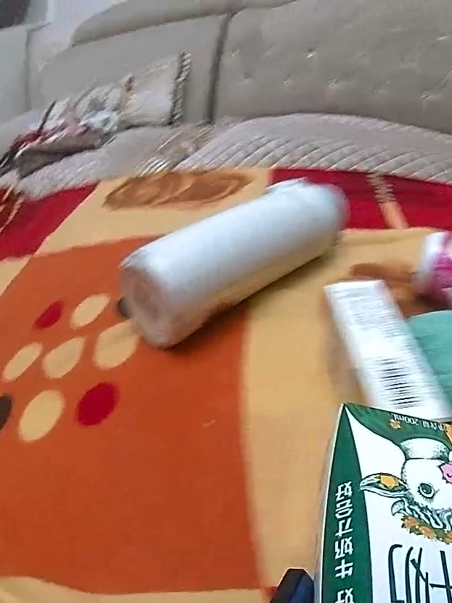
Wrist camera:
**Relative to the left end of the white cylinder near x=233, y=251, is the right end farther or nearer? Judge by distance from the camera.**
farther

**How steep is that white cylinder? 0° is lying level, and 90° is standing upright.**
1 degree

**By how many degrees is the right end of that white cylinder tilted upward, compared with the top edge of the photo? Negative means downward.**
29

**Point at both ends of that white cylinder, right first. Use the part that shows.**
x=344, y=198 and x=129, y=317

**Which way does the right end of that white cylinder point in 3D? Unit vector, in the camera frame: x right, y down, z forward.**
[0.71, -0.46, 0.54]

